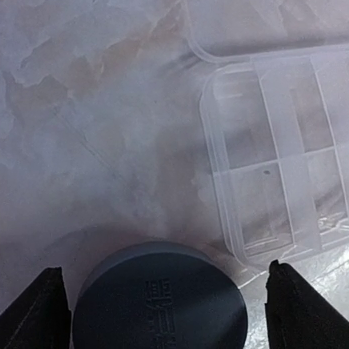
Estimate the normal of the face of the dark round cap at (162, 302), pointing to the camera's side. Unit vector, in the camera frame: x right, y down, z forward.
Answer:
[0.16, -0.02, -0.99]
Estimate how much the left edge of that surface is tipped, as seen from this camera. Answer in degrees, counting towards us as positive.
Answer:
8
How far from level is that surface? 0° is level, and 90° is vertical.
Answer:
2 degrees
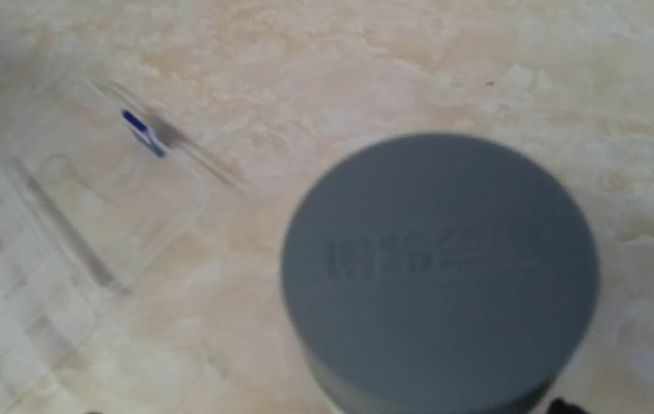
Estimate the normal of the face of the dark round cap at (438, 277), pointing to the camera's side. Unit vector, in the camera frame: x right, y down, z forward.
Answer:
[-0.18, -0.56, -0.81]
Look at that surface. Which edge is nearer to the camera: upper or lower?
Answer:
The lower edge
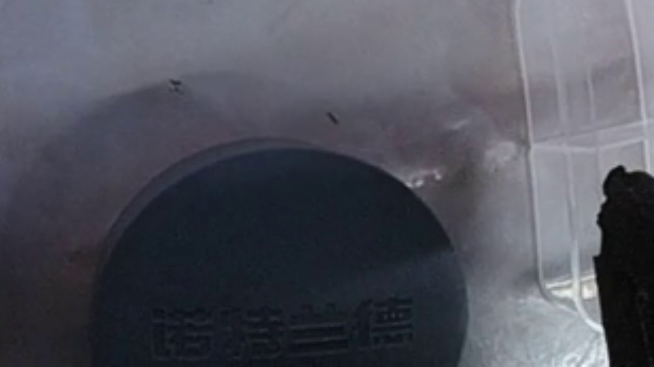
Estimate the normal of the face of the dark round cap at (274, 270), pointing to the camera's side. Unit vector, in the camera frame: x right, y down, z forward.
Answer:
[0.23, 0.10, -0.97]
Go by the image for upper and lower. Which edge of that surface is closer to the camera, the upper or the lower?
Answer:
The upper edge
